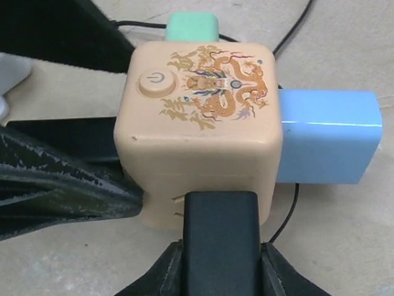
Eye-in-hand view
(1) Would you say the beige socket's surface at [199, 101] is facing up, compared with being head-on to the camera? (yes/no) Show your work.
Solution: Normal (right, down, forward): (-0.04, -0.62, -0.78)
Result: Yes.
